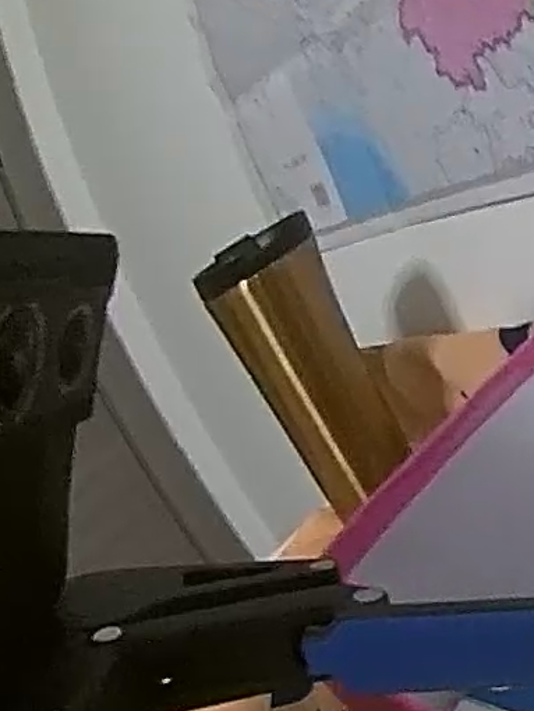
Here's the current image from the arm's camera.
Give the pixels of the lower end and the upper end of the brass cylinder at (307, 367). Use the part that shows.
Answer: (380, 493) and (242, 237)
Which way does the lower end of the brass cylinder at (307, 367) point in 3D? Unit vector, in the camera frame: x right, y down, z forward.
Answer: [0.51, 0.82, 0.25]
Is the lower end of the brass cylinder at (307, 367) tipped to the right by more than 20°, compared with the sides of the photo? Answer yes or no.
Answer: yes
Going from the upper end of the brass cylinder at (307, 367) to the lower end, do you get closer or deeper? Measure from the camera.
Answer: deeper
